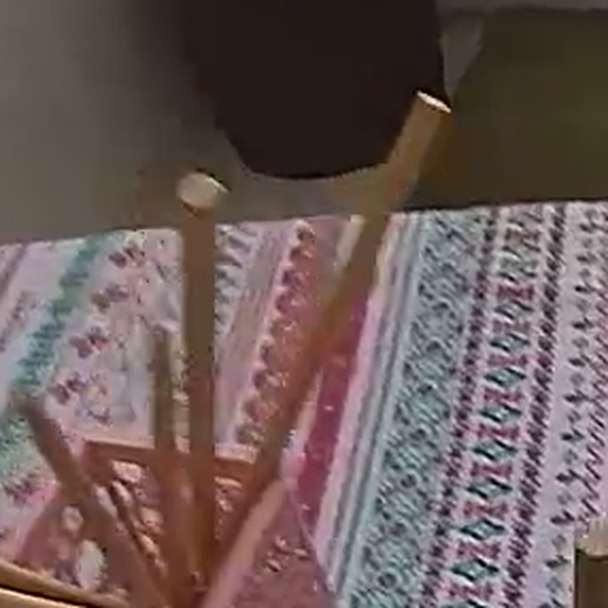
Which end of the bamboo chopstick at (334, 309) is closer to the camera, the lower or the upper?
Upper
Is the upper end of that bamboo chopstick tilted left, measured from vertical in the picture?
No
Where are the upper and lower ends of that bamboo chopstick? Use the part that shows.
(436, 98) and (238, 522)
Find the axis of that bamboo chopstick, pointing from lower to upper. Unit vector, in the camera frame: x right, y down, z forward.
[0.39, -0.85, -0.36]
